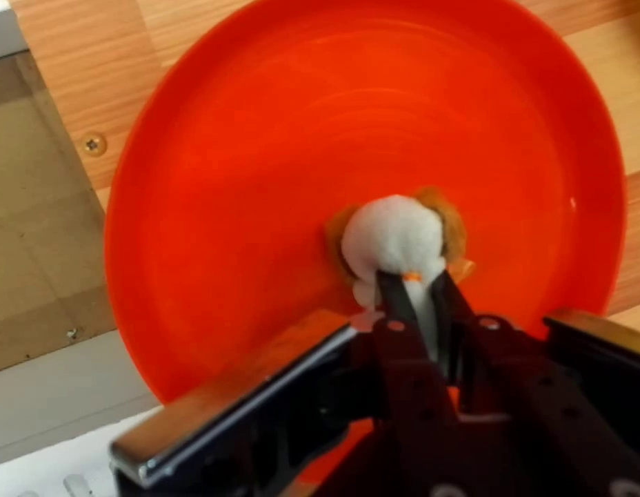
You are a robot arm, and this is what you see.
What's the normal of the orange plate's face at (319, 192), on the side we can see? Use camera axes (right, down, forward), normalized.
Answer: x=0.09, y=0.29, z=-0.95
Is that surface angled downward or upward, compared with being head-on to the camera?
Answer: down
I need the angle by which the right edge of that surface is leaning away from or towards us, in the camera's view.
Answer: 5° away
